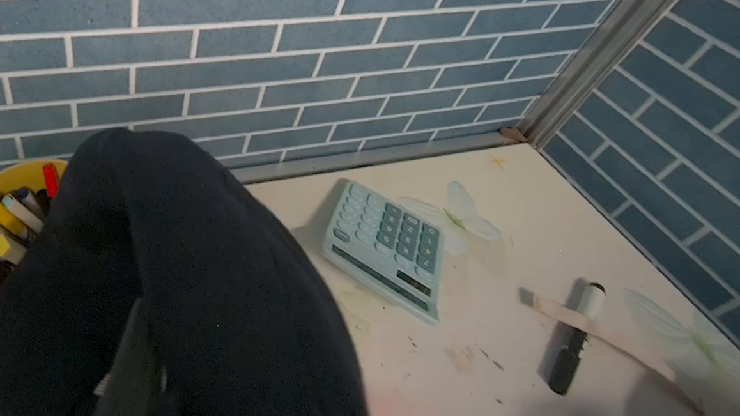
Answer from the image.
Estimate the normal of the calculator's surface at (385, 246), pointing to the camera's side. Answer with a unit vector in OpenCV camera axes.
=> [0.45, -0.63, -0.64]
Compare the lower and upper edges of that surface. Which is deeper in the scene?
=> the upper edge
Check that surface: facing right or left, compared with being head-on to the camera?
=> right
